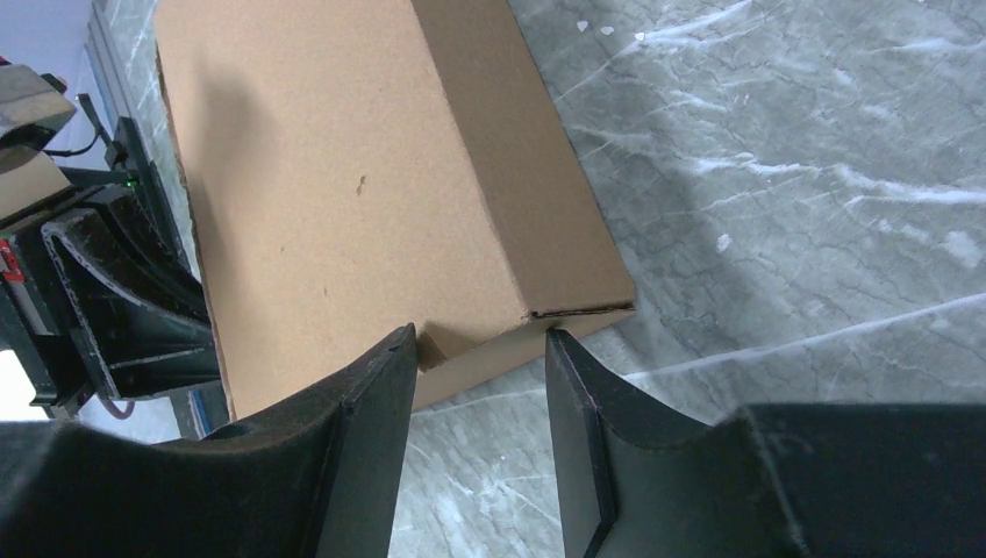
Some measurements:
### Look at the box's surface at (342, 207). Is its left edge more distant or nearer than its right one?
more distant

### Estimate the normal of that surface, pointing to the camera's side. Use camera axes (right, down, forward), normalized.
x=-0.64, y=0.02, z=-0.77

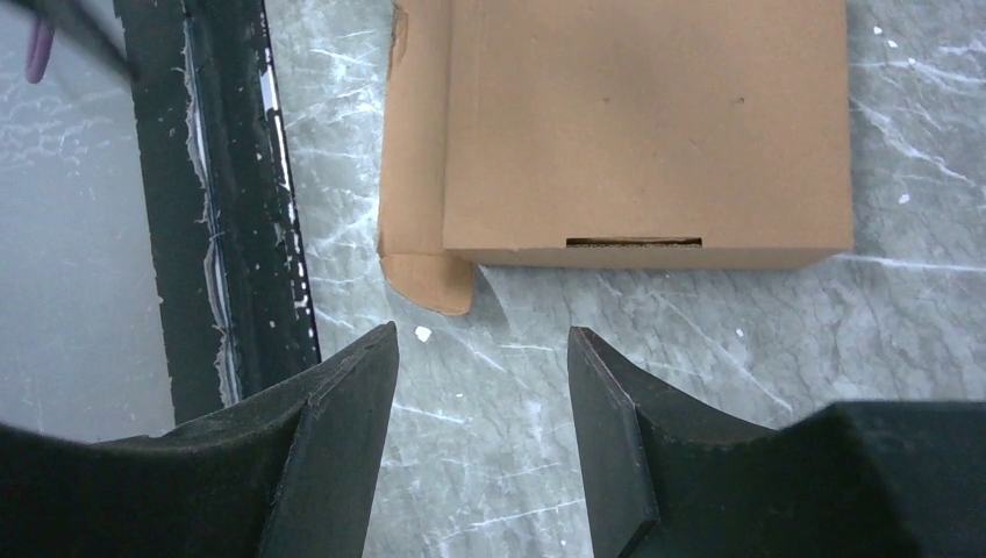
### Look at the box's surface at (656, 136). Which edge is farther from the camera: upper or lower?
upper

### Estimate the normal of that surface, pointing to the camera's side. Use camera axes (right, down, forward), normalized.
x=-0.23, y=-0.08, z=-0.97

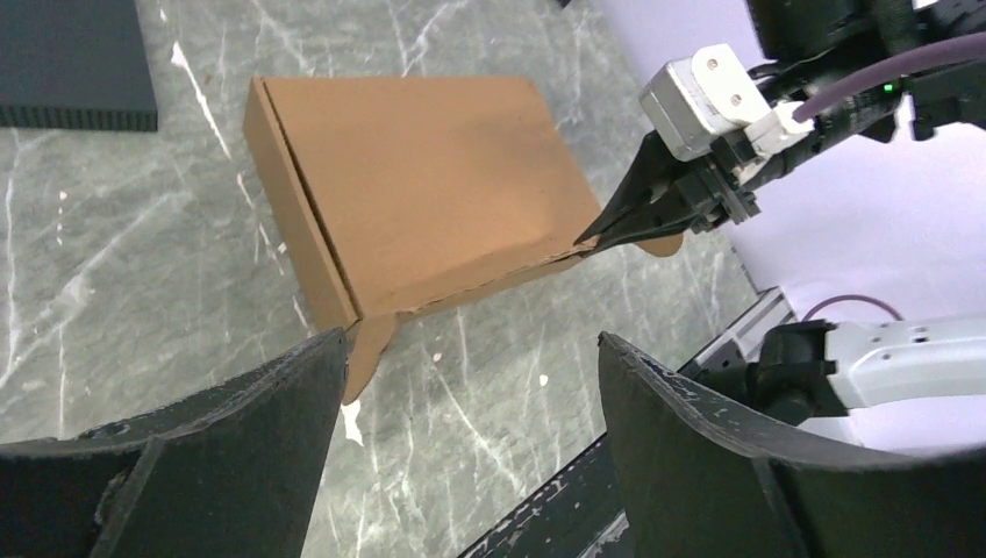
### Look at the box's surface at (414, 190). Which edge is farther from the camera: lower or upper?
upper

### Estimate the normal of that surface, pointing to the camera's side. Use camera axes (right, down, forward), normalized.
x=0.52, y=-0.36, z=-0.77

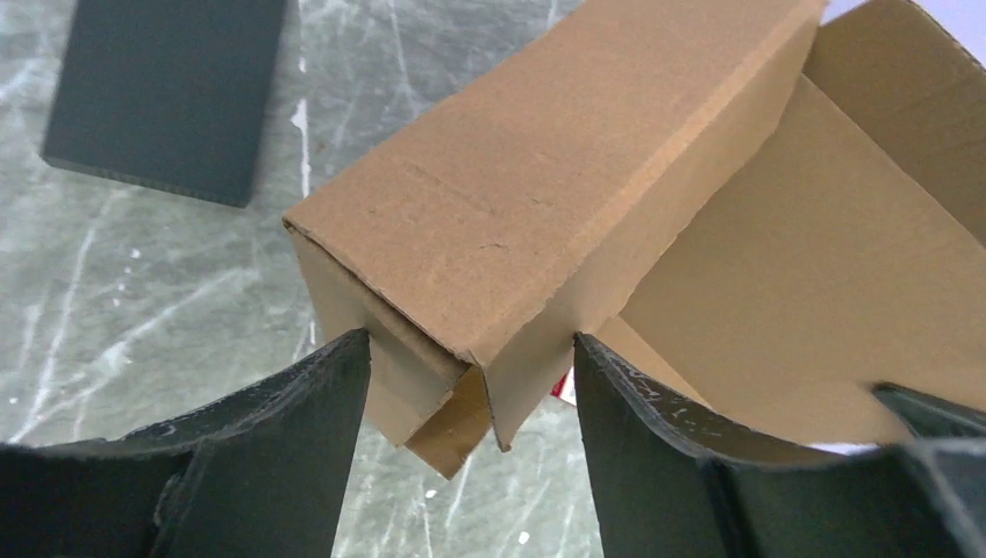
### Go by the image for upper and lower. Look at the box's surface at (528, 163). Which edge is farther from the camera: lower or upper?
upper

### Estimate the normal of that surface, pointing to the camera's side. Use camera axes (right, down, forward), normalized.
x=-0.03, y=-0.52, z=-0.85

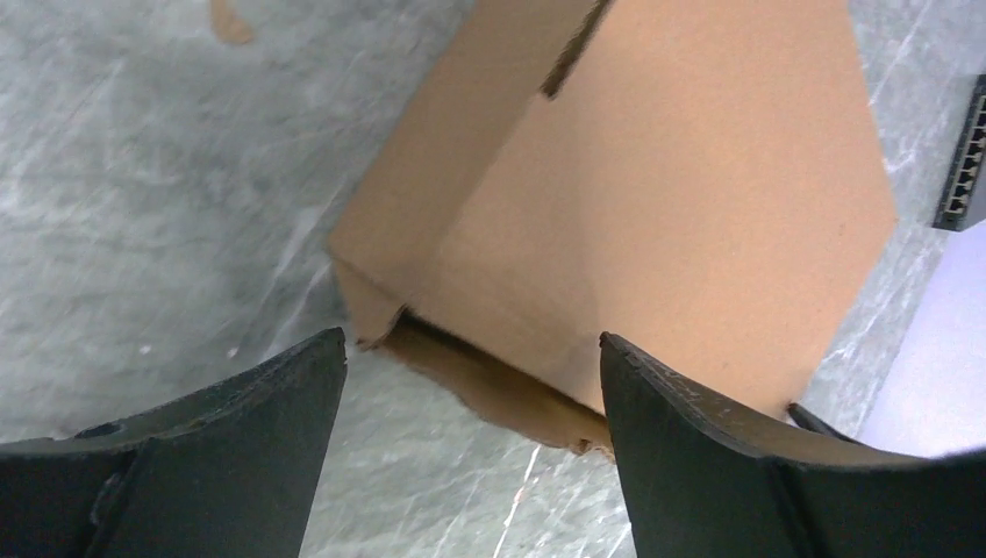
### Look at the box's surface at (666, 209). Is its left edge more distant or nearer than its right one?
nearer

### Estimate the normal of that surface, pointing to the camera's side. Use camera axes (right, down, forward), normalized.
x=0.56, y=0.27, z=-0.78

